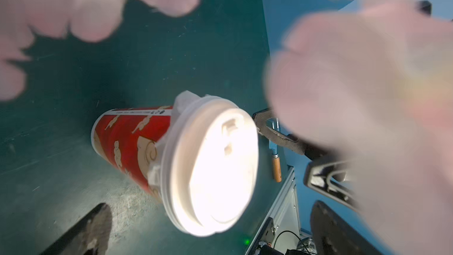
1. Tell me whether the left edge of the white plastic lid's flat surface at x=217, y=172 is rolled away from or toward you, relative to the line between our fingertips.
Toward
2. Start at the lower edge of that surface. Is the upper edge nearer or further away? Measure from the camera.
Nearer
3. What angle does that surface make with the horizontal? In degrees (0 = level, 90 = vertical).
5 deg
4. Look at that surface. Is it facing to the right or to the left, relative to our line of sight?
Right
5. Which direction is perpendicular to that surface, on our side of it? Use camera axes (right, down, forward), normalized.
[0.75, 0.21, -0.63]
